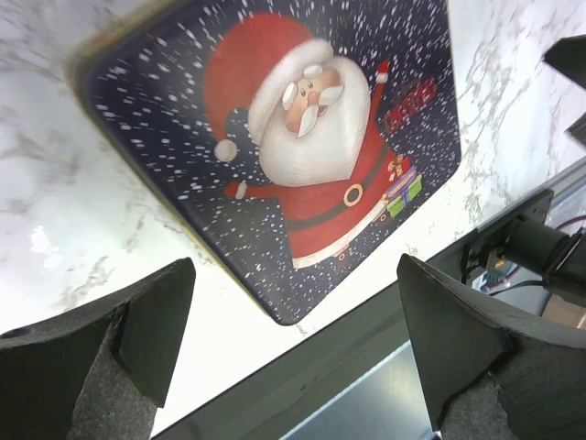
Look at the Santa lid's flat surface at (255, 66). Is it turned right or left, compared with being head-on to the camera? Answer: right
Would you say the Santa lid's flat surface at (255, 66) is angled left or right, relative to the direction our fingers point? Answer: right
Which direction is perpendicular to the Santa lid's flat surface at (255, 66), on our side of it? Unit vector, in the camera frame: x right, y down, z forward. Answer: (0.53, 0.40, -0.74)
